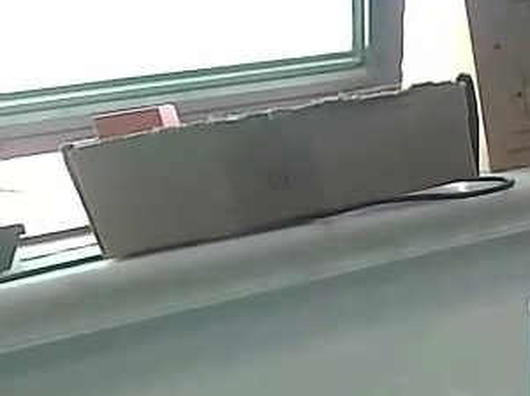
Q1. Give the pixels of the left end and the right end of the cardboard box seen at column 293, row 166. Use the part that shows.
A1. column 85, row 215 and column 477, row 123

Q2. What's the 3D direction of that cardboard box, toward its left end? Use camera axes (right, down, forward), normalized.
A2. [-0.96, 0.28, 0.05]

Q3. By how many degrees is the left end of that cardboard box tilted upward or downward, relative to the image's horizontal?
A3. 13 deg down

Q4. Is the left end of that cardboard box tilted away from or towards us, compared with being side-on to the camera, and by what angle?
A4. 1 deg away

